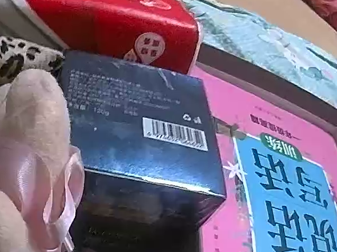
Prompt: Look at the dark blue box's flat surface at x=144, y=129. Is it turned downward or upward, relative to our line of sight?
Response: upward

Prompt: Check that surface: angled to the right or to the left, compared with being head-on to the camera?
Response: to the right

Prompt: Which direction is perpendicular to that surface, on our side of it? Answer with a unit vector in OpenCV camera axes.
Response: [0.36, -0.67, -0.64]

